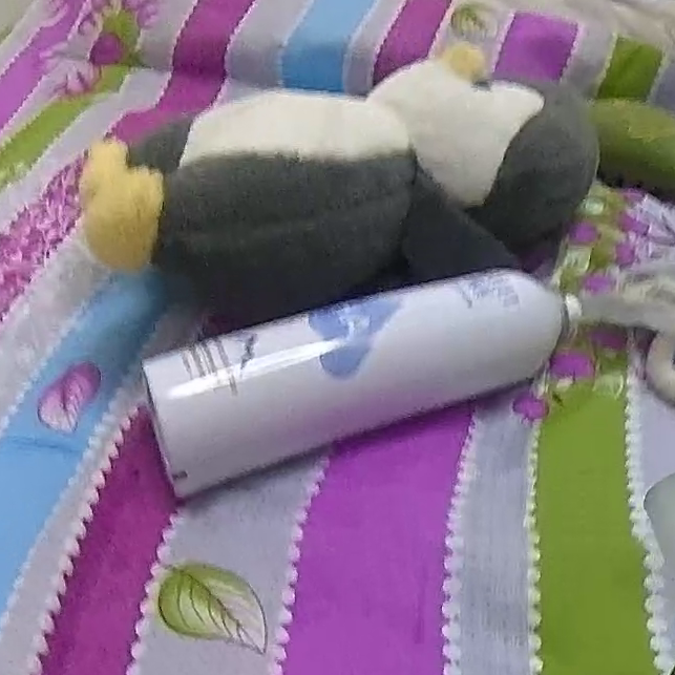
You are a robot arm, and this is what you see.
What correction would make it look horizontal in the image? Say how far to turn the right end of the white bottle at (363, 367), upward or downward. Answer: Turn it downward by 17°
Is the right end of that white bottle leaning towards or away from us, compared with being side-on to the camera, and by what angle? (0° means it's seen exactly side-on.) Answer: Away from us by 23°
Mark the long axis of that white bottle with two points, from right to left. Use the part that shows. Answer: (576, 308) and (156, 436)
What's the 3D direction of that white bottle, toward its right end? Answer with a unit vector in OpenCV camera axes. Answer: [0.91, -0.23, 0.33]
